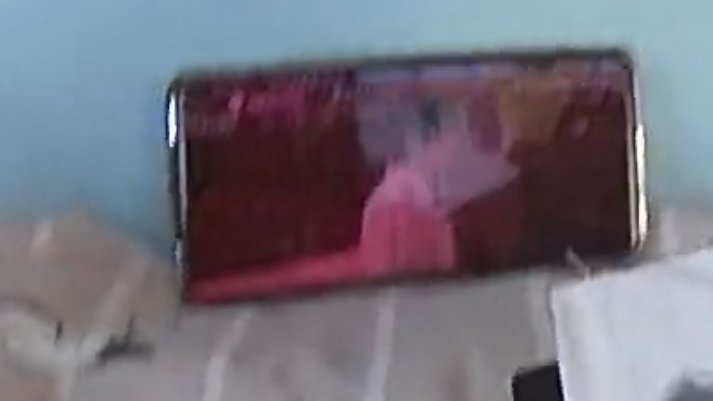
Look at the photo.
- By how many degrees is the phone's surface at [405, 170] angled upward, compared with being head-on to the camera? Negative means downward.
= 3
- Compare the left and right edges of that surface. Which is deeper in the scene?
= right
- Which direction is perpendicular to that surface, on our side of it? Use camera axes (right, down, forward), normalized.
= [0.12, -0.04, -0.99]
